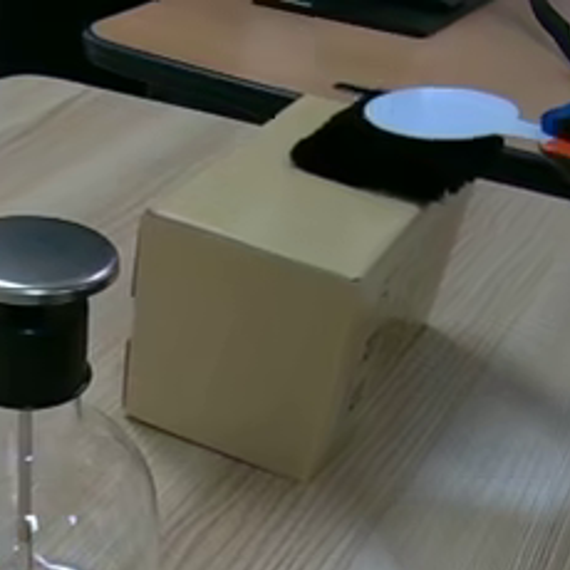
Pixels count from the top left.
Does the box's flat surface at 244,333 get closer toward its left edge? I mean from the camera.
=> No.
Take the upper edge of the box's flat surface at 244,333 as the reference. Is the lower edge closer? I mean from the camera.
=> No.
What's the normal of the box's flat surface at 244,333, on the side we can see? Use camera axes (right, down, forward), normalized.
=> [-0.35, 0.36, -0.87]
